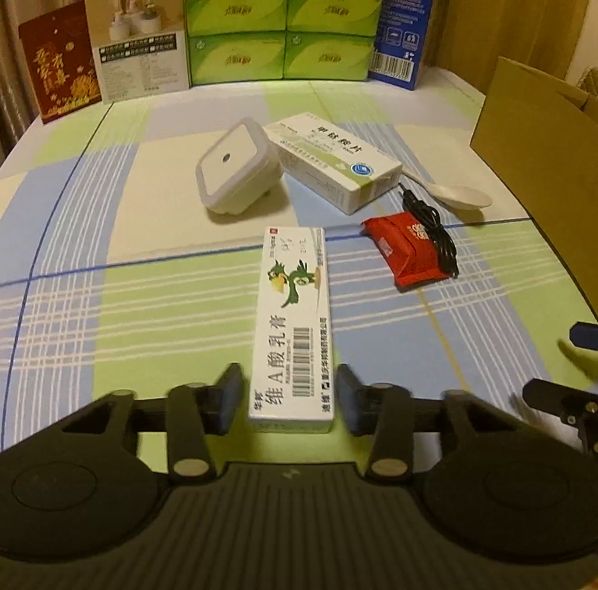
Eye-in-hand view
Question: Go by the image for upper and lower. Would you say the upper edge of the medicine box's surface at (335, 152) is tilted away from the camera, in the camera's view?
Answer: yes

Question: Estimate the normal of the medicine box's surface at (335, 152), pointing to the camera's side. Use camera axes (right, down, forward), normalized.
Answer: x=0.07, y=-0.55, z=-0.83

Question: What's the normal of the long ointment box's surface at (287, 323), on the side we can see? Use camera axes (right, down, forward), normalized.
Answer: x=0.03, y=-0.62, z=-0.79

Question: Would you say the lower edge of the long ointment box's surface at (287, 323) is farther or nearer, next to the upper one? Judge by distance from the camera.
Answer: nearer

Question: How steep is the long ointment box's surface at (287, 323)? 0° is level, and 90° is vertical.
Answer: 5 deg

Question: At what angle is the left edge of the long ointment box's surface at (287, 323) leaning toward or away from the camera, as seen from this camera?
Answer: 0 deg

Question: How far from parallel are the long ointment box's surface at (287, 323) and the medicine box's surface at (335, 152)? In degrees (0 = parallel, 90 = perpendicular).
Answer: 5 deg

